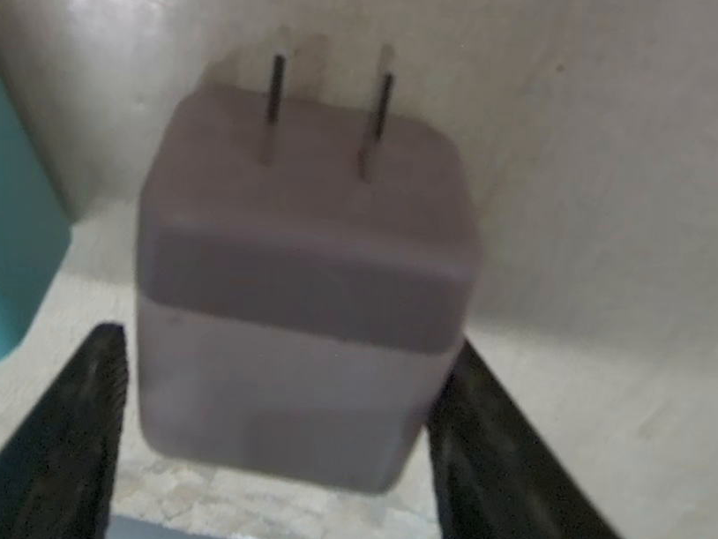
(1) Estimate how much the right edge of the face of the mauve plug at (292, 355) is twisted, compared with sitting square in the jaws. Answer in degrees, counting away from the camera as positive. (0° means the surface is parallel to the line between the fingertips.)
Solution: -6
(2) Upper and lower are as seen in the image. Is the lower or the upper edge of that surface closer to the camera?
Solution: Upper.
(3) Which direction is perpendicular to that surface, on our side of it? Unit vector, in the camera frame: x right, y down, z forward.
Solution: x=0.01, y=0.70, z=-0.71
